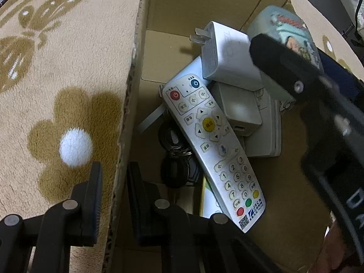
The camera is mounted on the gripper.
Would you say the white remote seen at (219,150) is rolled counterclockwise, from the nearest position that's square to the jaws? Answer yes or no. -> yes
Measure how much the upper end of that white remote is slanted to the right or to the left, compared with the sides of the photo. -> left by 27°
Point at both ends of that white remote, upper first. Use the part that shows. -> (175,76) and (253,228)
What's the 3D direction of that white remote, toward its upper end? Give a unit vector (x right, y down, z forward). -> [-0.51, -0.86, -0.05]
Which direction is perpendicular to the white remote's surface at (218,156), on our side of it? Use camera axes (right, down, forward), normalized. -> [0.44, -0.21, -0.88]
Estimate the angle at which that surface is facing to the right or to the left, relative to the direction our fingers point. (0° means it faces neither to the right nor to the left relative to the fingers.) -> right by 6°
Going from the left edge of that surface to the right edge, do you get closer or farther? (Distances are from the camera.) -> farther
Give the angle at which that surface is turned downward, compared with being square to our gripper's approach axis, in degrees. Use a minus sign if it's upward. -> -32
